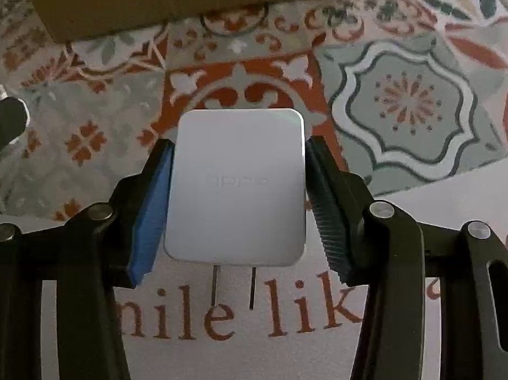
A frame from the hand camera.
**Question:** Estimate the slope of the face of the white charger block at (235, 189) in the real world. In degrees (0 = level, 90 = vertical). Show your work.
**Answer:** Normal (right, down, forward): [-0.07, -0.28, -0.96]
Up: [-0.09, -0.39, -0.92]
Result: 7°

